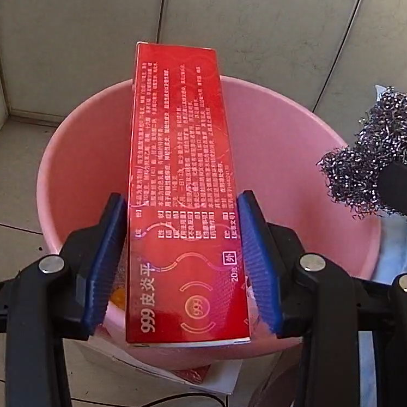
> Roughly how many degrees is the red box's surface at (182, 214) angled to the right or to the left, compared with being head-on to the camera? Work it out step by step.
Normal (right, down, forward): (0.20, -0.37, -0.91)
Result: Right by 9 degrees.
